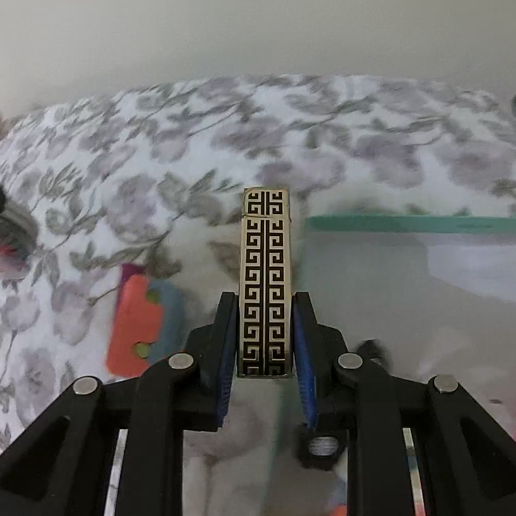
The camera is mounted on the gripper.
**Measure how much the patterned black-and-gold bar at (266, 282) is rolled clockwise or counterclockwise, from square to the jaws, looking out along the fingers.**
2 degrees clockwise

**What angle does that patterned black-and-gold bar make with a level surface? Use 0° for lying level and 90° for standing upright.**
8 degrees

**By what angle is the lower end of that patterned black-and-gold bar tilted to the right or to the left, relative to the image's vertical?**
1 degree to the left

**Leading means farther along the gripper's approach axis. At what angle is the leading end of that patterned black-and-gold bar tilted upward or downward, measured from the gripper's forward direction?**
47 degrees upward

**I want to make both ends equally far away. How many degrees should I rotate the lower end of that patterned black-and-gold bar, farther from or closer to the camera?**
turn it 18 degrees farther from the camera

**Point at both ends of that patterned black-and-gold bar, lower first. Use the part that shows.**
(264, 377) and (267, 187)

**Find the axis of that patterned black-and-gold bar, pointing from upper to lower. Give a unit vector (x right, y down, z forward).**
[-0.02, 0.94, -0.35]

